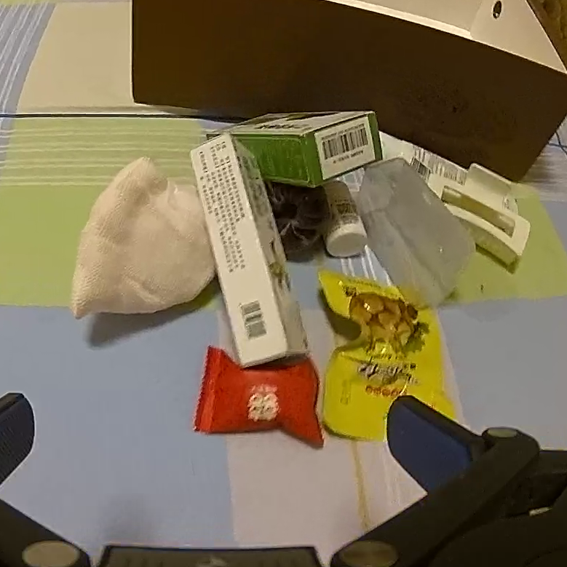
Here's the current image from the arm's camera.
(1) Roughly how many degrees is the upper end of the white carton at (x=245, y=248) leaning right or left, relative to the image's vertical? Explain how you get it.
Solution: Ends: upper (x=218, y=136); lower (x=271, y=361)
Result: 13° left
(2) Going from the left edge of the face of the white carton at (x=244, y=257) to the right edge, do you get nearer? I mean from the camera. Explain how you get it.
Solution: Normal (right, down, forward): x=-0.25, y=-0.16, z=-0.95
Result: yes
